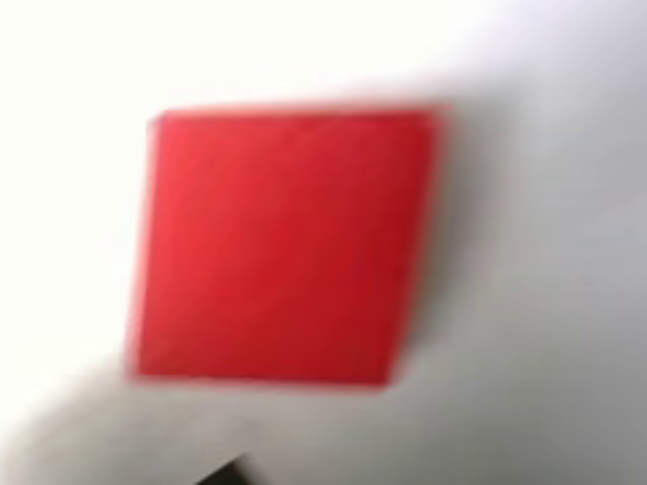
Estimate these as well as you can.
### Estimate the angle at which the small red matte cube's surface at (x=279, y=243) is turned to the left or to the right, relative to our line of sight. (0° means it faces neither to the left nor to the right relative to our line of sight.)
To the right by 4 degrees.

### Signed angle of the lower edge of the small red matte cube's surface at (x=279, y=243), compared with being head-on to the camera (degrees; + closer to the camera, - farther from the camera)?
-5

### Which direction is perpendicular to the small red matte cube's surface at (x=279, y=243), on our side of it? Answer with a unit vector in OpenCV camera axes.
x=0.11, y=0.09, z=-0.99

